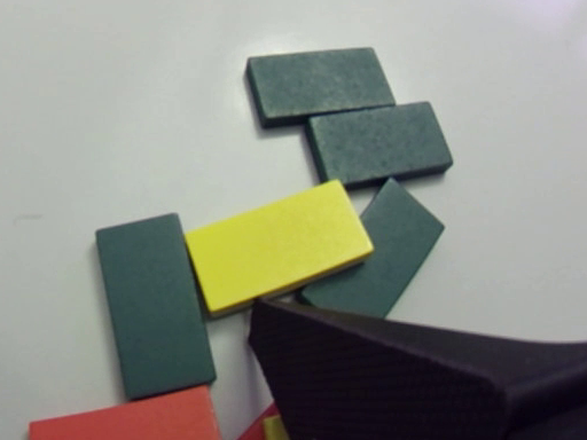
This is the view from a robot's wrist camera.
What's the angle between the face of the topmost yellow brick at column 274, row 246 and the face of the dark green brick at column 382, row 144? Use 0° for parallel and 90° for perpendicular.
7°
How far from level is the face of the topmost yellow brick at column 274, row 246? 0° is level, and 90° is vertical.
7°
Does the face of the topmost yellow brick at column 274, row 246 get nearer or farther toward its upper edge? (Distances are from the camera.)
farther
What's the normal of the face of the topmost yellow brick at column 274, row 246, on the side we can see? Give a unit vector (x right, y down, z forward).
x=0.12, y=-0.34, z=-0.93
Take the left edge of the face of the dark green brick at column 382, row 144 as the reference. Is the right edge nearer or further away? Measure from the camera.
further away
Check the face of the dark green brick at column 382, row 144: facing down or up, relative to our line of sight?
up
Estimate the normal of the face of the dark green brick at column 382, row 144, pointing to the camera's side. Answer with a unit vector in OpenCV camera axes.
x=0.24, y=-0.33, z=-0.91
